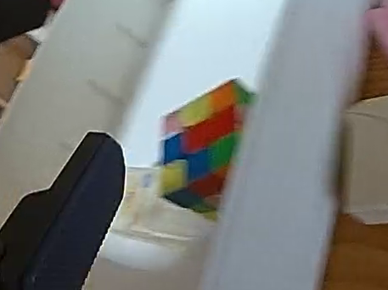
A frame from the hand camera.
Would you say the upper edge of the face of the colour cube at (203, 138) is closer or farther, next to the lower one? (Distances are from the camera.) Farther.
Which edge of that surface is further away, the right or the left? The left edge.
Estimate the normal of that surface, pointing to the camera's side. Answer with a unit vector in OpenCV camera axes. [-0.64, -0.45, -0.63]
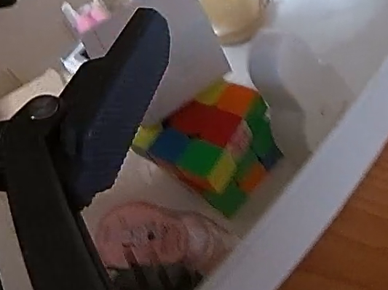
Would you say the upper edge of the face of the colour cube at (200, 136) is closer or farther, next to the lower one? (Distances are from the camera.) Farther.
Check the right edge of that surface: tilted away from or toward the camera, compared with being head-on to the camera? Toward the camera.
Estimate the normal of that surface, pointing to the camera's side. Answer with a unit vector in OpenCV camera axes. [-0.33, -0.40, -0.86]
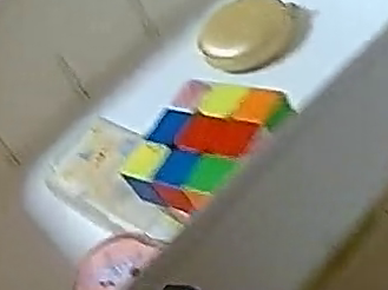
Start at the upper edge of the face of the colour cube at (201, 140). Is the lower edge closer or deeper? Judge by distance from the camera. Closer.
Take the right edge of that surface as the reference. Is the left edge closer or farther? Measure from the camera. Farther.
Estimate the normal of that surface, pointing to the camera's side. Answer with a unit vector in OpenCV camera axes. [-0.44, -0.65, -0.63]
